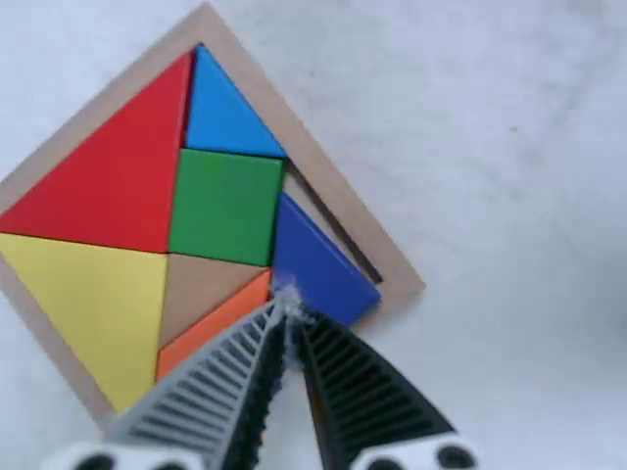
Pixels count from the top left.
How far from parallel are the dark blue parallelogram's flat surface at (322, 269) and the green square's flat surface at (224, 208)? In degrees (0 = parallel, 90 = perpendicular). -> 2°
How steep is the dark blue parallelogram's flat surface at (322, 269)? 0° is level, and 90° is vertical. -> 1°
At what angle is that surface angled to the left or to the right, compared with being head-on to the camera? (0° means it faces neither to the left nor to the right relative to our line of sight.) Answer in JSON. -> {"direction": "left", "degrees": 8}
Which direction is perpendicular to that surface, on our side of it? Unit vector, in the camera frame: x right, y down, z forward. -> (-0.16, 0.02, -0.99)
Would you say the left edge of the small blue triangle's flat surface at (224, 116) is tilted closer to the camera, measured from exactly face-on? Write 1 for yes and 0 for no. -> 0
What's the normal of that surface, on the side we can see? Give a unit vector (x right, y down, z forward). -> (-0.15, 0.01, -0.99)
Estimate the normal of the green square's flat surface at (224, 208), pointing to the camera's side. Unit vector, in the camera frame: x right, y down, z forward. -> (-0.15, 0.05, -0.99)
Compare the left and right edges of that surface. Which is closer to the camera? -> right
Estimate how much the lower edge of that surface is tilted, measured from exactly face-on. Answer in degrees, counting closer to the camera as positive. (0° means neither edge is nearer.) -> 0
